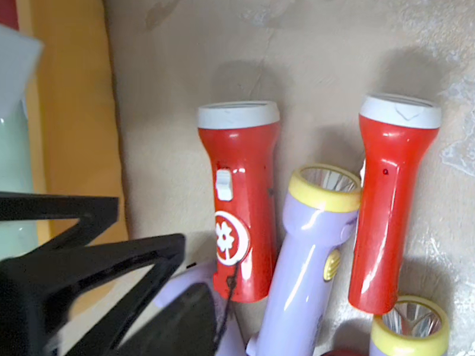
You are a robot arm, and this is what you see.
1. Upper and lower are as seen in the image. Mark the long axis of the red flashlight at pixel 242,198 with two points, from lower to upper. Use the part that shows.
248,303 and 236,102
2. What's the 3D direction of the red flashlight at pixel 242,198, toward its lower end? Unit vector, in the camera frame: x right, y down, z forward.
x=0.10, y=0.93, z=0.34
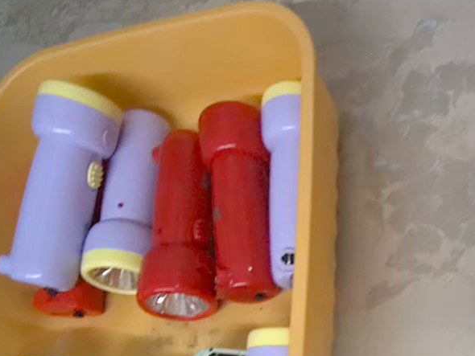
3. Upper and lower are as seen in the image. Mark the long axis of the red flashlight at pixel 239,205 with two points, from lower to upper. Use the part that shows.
244,302 and 233,101
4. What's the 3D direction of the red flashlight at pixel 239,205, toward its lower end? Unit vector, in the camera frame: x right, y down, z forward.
x=0.01, y=0.89, z=-0.46
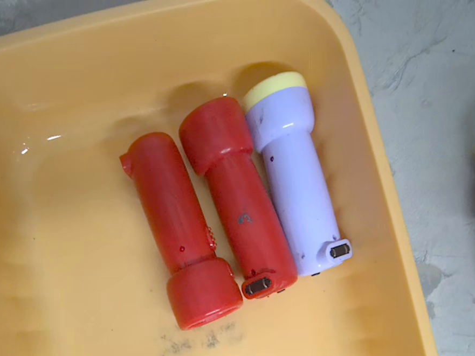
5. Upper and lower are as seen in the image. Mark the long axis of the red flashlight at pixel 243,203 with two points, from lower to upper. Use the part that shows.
279,291 and 204,103
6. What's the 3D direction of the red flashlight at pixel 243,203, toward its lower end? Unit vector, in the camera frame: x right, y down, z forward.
x=0.40, y=0.89, z=-0.23
